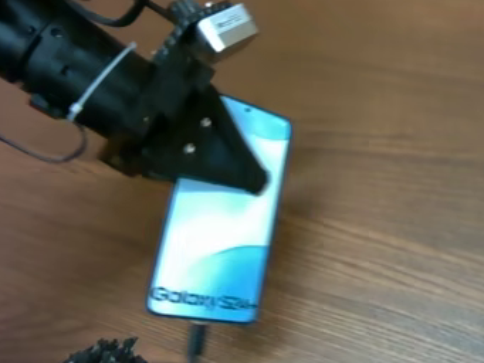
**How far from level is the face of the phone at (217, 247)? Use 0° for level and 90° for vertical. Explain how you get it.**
Normal (right, down, forward): [0.24, -0.20, -0.95]
Up: [-0.29, -0.49, -0.82]
Result: 36 deg.

